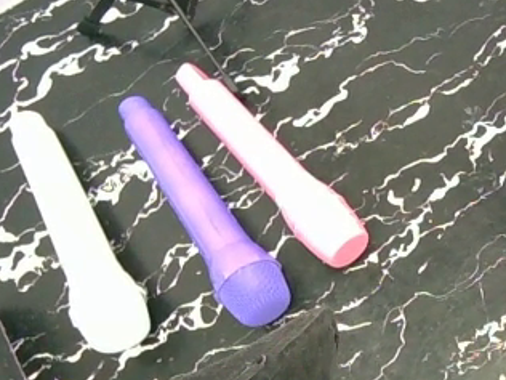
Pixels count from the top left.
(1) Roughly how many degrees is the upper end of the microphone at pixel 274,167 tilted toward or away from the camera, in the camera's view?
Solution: Away by 40 degrees
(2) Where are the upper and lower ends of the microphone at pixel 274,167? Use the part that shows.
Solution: 182,65 and 356,259
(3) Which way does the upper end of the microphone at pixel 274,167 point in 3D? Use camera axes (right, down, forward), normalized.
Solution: x=-0.49, y=-0.61, z=0.62
